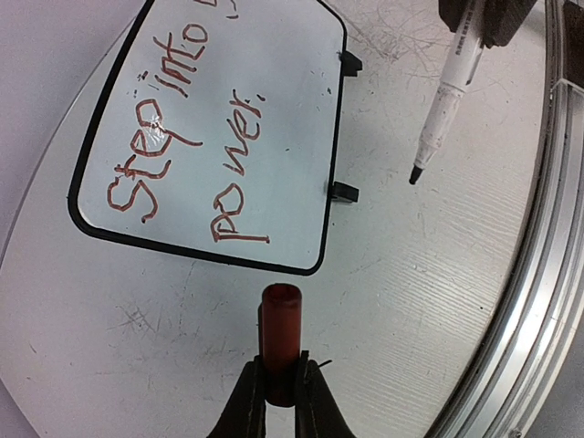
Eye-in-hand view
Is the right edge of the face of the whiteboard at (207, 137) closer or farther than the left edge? farther
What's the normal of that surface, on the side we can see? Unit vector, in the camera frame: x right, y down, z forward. (0.70, -0.03, -0.72)
